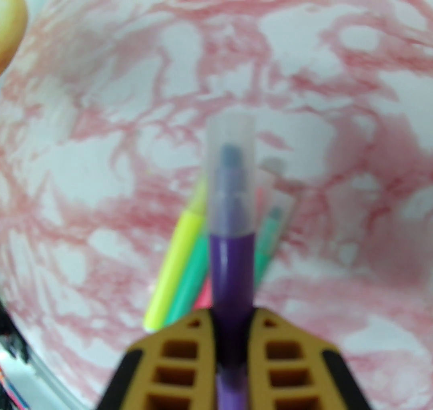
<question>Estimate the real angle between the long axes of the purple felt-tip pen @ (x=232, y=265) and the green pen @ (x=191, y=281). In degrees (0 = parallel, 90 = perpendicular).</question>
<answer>22°</answer>
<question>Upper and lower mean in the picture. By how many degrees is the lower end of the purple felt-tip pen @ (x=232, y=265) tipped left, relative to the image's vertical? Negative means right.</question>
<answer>0</answer>
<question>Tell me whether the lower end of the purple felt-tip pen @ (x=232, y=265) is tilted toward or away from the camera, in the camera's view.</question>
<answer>away from the camera</answer>
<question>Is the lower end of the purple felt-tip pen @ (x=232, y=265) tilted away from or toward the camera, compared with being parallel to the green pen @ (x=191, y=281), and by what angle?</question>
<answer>5° away from the camera</answer>
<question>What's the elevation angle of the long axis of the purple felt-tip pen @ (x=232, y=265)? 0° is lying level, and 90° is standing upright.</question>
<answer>9°</answer>
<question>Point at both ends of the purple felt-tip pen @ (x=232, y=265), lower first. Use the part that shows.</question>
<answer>(x=234, y=409) and (x=231, y=113)</answer>
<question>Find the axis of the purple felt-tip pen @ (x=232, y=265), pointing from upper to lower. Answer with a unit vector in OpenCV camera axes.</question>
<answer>[0.01, 0.99, 0.13]</answer>
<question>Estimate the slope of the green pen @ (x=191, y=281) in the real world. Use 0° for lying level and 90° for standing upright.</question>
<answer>2°</answer>
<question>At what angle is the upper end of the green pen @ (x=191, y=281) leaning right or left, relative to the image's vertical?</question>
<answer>21° right</answer>
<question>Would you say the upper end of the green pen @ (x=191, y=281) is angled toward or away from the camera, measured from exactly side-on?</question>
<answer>toward the camera</answer>
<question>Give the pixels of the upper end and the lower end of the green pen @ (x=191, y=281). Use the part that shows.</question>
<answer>(x=210, y=230) and (x=172, y=330)</answer>
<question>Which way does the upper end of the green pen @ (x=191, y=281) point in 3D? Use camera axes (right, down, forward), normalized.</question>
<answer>[0.36, -0.93, -0.09]</answer>
